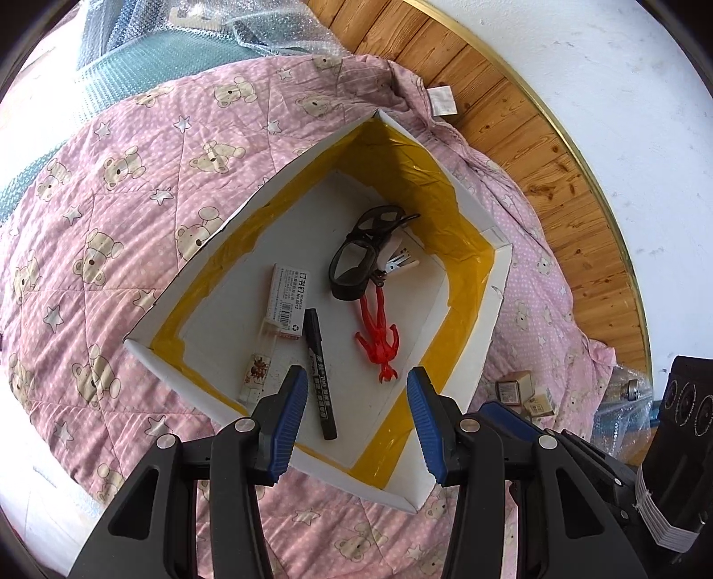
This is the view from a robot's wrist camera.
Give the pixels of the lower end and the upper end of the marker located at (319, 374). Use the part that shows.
(331, 439) and (309, 308)
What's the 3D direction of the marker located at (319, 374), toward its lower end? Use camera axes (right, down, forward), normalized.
(0.17, 0.96, -0.21)
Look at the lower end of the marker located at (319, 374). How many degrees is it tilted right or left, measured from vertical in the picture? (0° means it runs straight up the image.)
right by 10°
